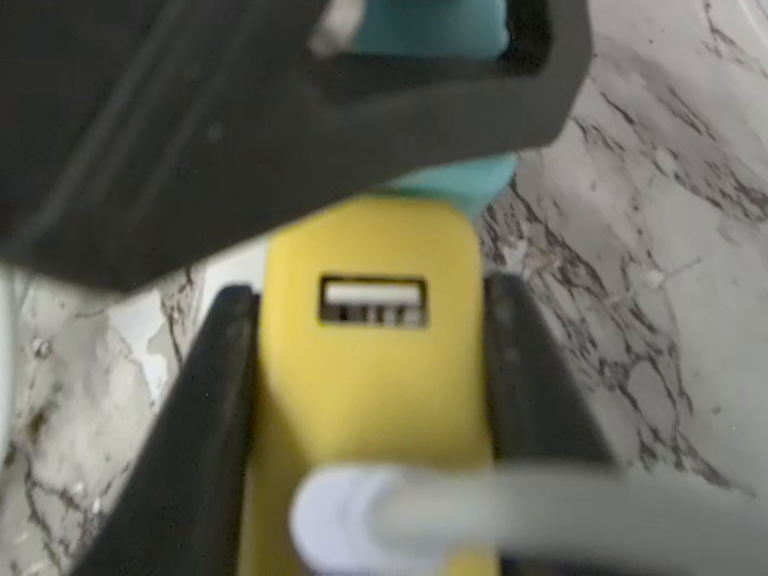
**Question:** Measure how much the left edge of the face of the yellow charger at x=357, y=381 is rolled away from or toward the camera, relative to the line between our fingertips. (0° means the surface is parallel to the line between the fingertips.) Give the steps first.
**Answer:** Normal (right, down, forward): [0.00, -0.08, -1.00]
Line between the fingertips: [1.00, 0.00, 0.04]
Result: away by 3°

